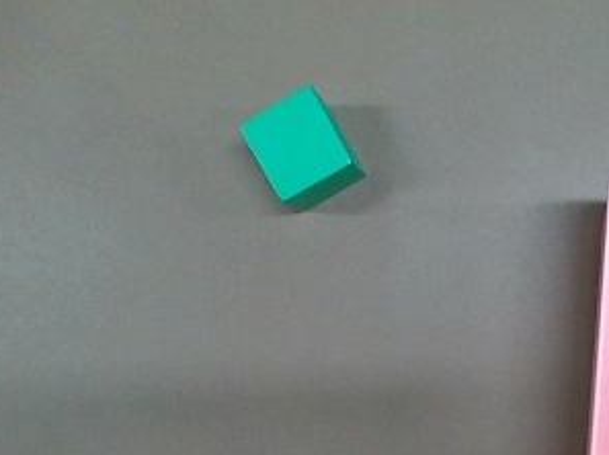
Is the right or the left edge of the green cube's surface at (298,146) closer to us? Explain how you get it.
Normal (right, down, forward): (-0.25, -0.05, -0.97)
Result: Right
